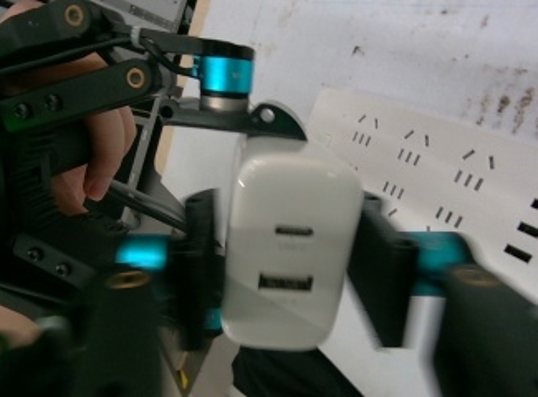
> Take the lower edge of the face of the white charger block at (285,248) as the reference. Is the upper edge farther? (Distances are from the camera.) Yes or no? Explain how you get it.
Normal (right, down, forward): (0.08, 0.28, -0.96)
Result: No
